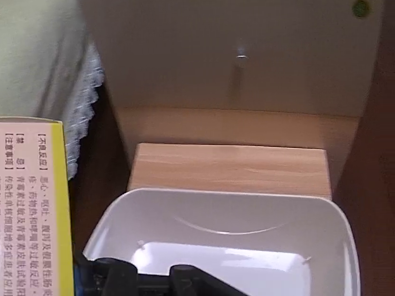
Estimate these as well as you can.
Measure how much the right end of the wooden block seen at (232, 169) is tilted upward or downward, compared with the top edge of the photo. Down by 3°.
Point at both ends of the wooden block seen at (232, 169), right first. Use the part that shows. (333, 175) and (128, 163)
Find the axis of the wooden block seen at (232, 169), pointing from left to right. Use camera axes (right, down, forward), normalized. [1.00, 0.04, -0.06]
